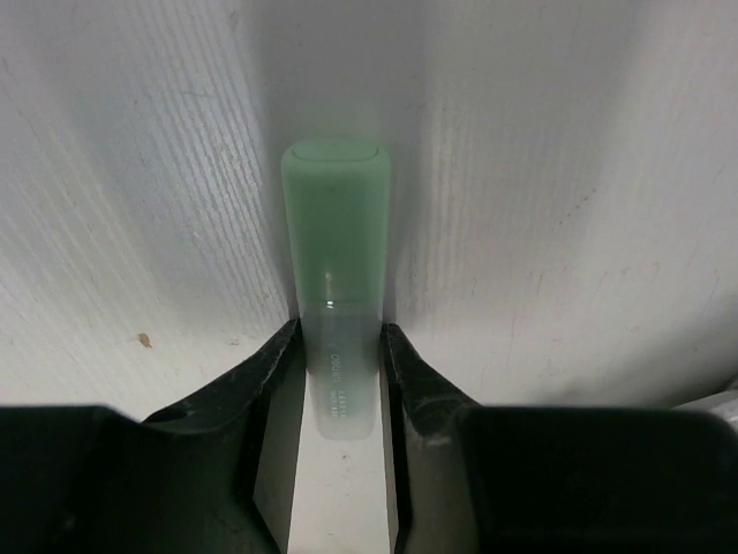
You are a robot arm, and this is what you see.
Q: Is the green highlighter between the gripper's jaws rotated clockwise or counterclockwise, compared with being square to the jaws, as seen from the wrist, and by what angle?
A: 0 degrees
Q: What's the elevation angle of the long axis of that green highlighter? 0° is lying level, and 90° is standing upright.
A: 2 degrees
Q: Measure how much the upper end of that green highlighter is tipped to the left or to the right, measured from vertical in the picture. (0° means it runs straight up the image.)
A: 3 degrees left
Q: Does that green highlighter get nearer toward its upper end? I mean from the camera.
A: yep
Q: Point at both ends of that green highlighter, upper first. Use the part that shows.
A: (334, 139) and (348, 438)
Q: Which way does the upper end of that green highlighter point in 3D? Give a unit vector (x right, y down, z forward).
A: x=0.00, y=-0.78, z=-0.62
